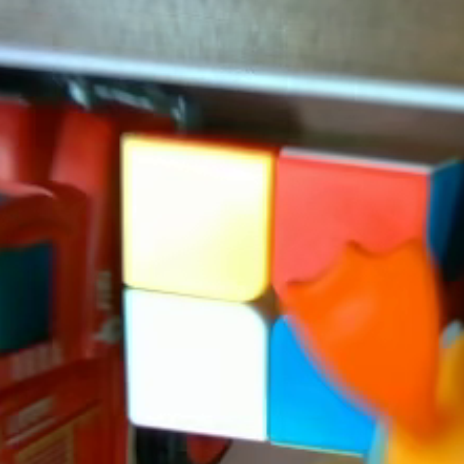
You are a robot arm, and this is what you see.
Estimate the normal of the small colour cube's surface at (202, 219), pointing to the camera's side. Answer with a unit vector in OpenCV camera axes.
x=-0.42, y=0.20, z=-0.88
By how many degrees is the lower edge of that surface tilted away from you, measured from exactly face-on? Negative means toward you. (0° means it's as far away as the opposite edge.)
12
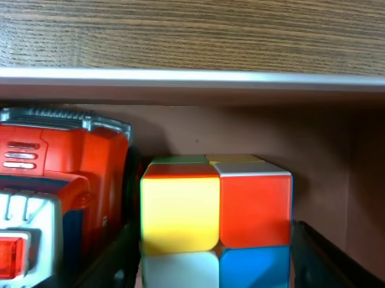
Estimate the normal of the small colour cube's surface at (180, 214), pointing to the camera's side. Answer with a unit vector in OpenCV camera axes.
x=0.03, y=0.04, z=-1.00
